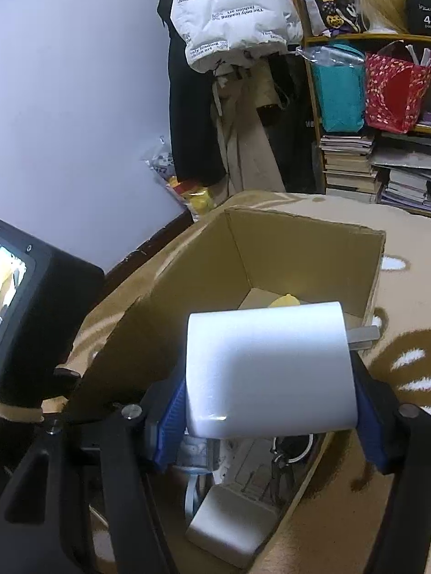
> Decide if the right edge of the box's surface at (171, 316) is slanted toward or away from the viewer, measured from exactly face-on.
Away.
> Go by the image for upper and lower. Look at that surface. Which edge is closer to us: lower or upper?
Upper.
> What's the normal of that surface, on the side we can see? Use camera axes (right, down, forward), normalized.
x=0.77, y=0.20, z=-0.60
